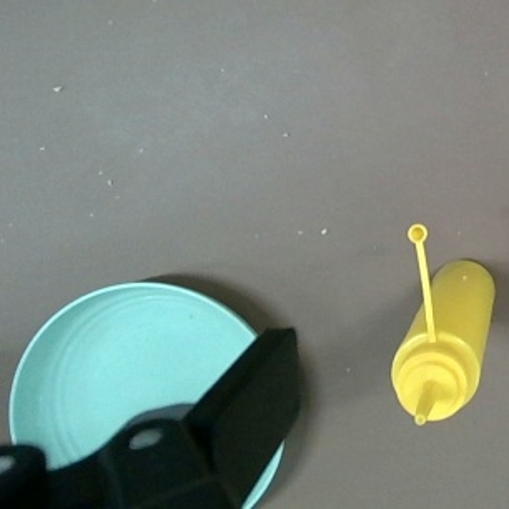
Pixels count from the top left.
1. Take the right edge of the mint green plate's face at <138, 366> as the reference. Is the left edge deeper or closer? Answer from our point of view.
deeper
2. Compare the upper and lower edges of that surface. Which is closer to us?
upper
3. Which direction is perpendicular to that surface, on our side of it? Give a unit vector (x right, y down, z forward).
[-0.37, 0.29, -0.89]
